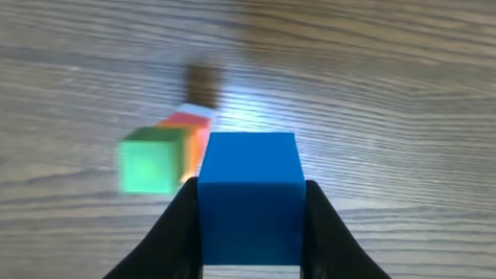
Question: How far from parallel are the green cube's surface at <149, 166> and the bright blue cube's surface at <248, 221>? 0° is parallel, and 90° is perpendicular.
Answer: 4 degrees.

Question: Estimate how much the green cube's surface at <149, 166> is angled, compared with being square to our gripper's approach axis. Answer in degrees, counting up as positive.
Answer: 26

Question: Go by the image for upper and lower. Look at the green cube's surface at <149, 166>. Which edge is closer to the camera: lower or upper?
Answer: The upper edge.

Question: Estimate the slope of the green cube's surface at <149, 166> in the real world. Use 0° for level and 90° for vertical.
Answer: 2 degrees.

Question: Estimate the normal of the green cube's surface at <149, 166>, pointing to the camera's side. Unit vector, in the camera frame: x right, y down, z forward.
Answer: [-0.03, 0.28, -0.96]

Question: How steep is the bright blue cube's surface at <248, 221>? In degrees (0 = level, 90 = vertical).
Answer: 4 degrees.

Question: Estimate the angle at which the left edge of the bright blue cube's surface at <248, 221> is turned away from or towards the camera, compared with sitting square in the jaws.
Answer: 5 degrees towards the camera.

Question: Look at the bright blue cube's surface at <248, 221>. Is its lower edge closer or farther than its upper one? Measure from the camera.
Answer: Farther.

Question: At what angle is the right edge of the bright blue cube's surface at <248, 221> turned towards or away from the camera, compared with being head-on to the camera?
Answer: 0 degrees.

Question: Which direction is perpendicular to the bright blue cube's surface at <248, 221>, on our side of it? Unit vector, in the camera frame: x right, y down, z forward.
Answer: [0.00, 0.34, -0.94]

